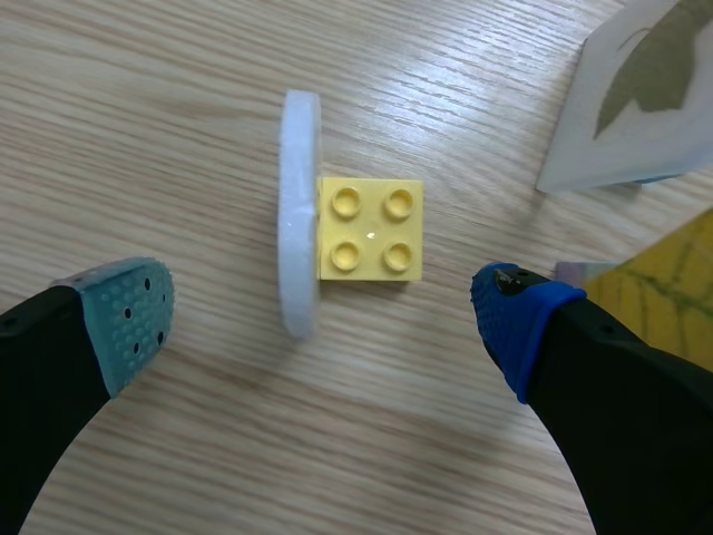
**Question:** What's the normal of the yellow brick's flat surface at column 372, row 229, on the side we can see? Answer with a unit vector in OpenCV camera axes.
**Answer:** x=0.04, y=0.03, z=-1.00

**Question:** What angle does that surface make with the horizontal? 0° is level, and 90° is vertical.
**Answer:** 2 degrees

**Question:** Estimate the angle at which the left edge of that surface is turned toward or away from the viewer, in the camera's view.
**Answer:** toward the viewer by 5 degrees

